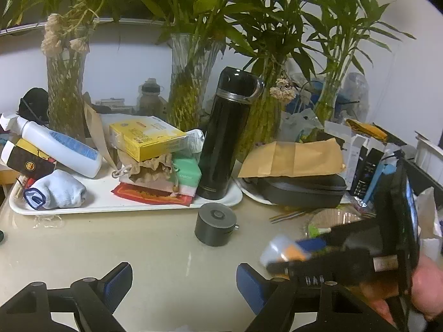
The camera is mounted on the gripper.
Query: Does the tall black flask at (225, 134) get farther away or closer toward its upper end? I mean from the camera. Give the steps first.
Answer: Ends: upper (242, 70); lower (207, 198)
Axis, lower to upper (right, down, forward): [0.26, -0.87, -0.41]
Result: Closer.
